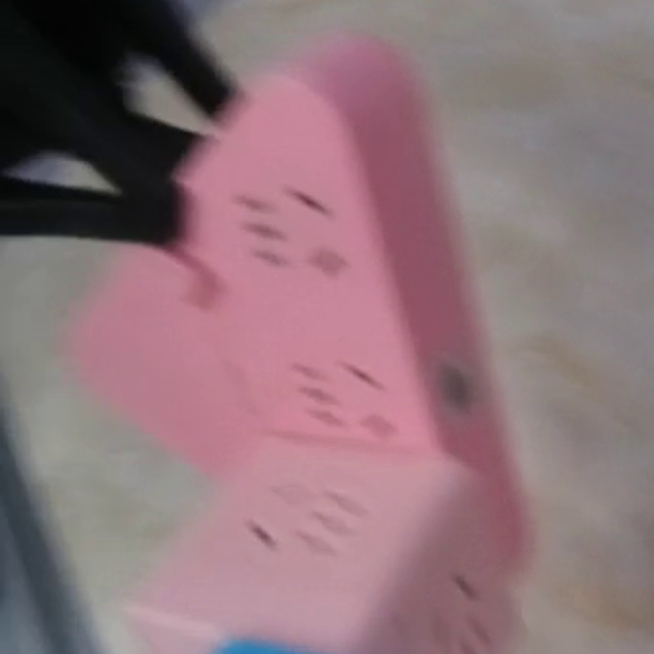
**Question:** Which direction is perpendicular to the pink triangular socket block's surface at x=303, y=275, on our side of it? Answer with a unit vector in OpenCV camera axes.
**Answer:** x=-0.52, y=0.50, z=-0.70

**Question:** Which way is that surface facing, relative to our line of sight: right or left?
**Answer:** left

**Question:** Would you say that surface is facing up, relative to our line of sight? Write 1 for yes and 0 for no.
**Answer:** 0

